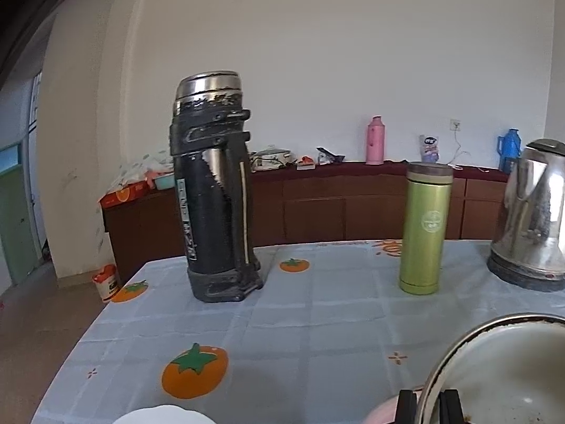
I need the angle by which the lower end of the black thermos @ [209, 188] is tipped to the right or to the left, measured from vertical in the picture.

4 degrees right

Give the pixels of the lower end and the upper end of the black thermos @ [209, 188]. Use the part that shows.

[227, 304] and [210, 71]

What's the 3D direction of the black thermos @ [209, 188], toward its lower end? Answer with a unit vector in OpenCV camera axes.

x=0.08, y=0.97, z=0.21

